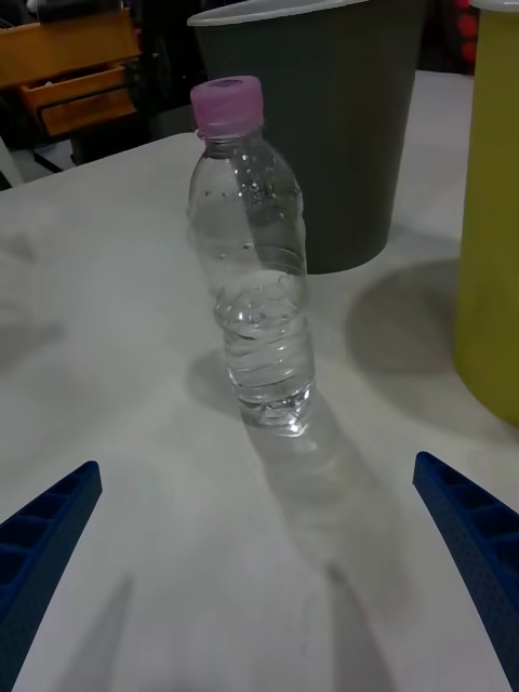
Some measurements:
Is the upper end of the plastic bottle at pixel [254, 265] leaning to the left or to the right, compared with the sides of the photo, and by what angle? 8 degrees to the left.
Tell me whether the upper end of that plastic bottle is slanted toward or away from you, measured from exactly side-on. Toward me.
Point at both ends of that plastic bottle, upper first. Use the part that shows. [226, 78] and [278, 427]
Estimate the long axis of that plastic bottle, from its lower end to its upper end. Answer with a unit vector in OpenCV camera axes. [-0.13, -0.81, -0.57]
